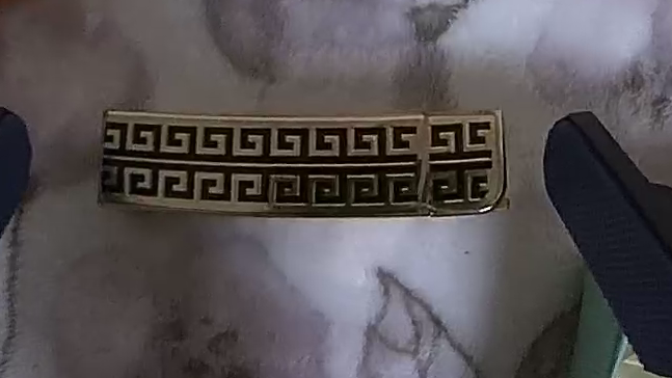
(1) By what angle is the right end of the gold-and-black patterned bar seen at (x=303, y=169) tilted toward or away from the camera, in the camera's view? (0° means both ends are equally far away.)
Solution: toward by 7°
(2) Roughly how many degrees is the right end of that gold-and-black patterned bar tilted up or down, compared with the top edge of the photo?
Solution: down by 1°
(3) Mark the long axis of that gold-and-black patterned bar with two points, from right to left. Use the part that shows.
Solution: (x=504, y=165) and (x=101, y=156)
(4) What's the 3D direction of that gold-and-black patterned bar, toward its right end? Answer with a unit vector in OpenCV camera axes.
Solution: (1.00, 0.02, -0.05)
